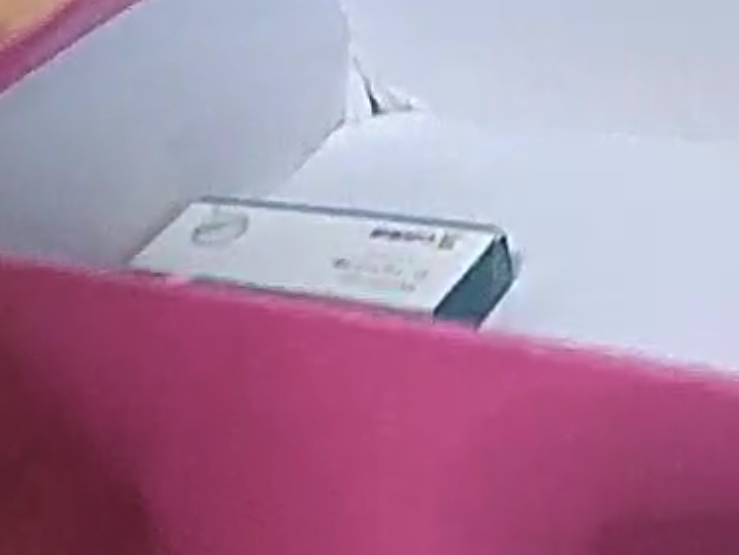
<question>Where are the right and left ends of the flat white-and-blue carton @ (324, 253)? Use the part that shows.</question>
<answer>(513, 279) and (135, 232)</answer>
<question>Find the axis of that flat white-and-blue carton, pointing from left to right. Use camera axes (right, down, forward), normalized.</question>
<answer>x=0.83, y=0.12, z=-0.54</answer>
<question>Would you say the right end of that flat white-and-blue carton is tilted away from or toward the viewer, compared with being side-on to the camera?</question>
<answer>Toward.</answer>
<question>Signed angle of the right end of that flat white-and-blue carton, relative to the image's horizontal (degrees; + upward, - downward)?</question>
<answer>-7</answer>
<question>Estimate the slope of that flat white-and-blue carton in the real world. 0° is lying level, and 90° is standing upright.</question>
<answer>0°.</answer>
